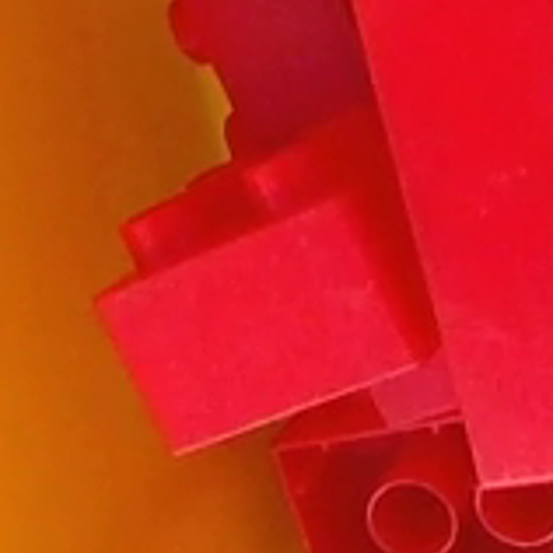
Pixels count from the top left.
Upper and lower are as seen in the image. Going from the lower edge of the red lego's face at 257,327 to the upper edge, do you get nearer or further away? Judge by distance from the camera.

nearer

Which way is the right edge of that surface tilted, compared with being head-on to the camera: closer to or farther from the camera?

closer

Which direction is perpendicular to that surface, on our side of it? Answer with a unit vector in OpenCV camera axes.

[-0.39, 0.33, -0.86]

